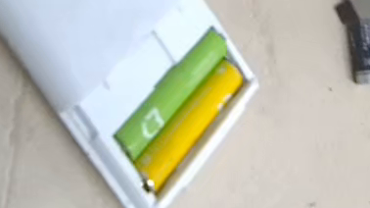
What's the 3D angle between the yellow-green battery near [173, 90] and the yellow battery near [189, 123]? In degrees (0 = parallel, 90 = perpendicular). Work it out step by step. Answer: Ends: lower [121, 149]; upper [223, 35]
Axis, upper to lower (right, down, forward): (-0.62, 0.66, -0.42)
Other ends: upper [235, 66]; lower [141, 183]
Other axis, lower to upper: (0.61, -0.67, 0.43)
Result: 1 deg
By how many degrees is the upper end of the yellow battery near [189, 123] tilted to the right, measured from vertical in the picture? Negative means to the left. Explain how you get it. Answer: Ends: upper [235, 66]; lower [141, 183]
Result: 39
